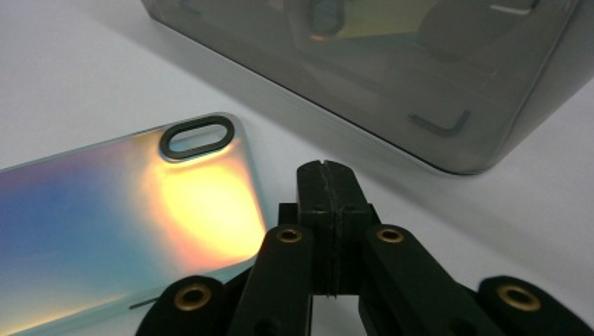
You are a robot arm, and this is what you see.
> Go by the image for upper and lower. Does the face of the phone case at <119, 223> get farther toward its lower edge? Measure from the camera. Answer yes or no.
no
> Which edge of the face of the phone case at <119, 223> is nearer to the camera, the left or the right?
right
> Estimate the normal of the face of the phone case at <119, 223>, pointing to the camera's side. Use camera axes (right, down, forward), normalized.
(-0.08, -0.48, -0.87)
